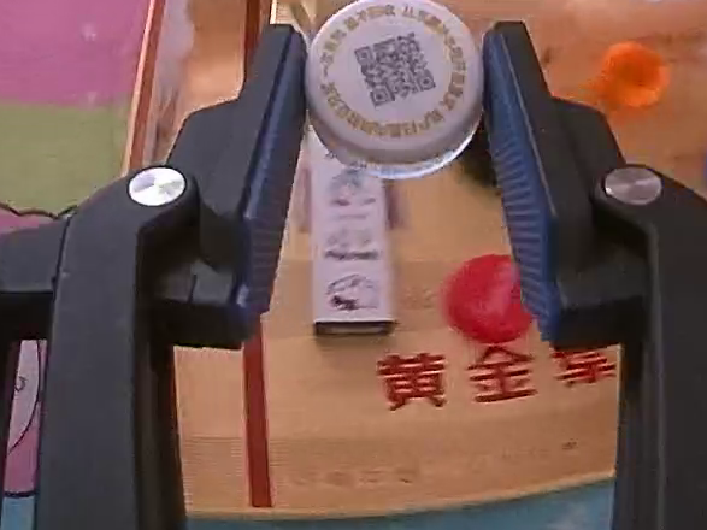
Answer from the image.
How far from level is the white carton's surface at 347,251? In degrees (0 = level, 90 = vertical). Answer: 3°
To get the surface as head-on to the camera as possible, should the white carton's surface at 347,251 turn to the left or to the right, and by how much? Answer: turn it to the left by 5°
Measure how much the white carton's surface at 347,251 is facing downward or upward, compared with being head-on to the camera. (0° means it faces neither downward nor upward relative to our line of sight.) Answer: upward by 24°
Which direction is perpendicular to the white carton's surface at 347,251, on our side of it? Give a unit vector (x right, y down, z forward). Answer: x=0.08, y=-0.39, z=-0.92
